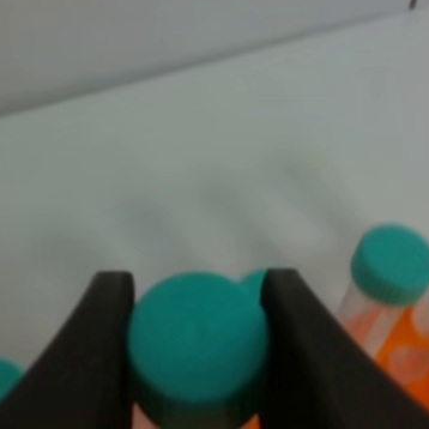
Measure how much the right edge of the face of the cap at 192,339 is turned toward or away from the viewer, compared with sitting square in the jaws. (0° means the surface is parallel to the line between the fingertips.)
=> 1° away
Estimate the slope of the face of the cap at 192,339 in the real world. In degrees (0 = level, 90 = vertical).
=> 3°
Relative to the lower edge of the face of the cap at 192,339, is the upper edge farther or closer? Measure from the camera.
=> Farther
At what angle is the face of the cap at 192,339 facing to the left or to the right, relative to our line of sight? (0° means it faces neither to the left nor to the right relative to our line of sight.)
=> 2° right
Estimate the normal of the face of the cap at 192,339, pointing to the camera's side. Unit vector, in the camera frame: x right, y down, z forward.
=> x=0.05, y=-0.63, z=-0.78
